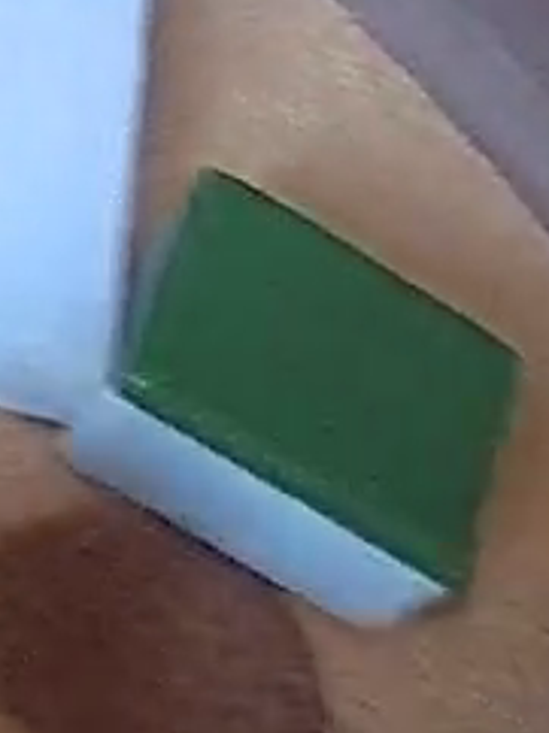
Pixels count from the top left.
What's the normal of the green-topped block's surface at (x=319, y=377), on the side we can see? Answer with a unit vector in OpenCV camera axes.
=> x=0.43, y=-0.43, z=-0.80
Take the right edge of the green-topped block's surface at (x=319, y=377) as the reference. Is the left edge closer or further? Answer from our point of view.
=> closer
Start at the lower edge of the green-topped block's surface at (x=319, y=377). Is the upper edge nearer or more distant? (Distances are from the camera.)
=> more distant
